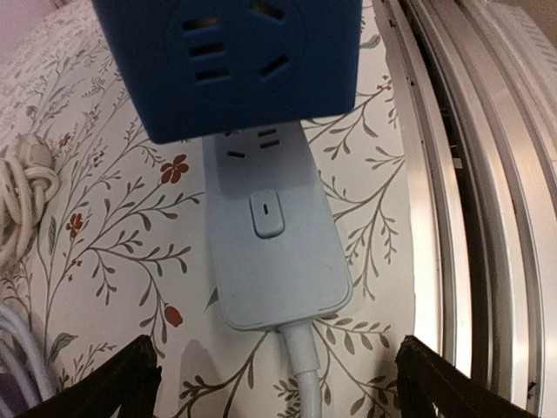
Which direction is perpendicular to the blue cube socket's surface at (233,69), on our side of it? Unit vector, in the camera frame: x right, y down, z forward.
(0.12, 0.80, -0.59)
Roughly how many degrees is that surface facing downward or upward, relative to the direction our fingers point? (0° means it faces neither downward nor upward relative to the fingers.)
28 deg downward
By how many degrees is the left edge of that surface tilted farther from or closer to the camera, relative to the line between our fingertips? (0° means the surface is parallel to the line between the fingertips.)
7 deg closer to the camera
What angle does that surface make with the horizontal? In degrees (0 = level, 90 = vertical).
81 deg
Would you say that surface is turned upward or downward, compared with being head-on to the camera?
downward
